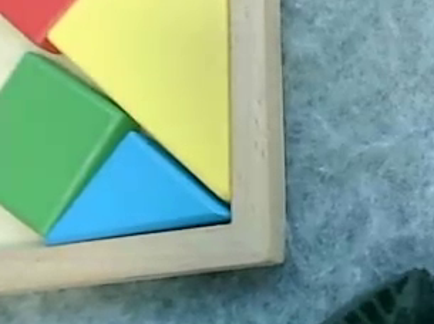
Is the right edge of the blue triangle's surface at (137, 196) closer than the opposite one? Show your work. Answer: Normal (right, down, forward): x=-0.50, y=-0.20, z=-0.84
Result: Yep.
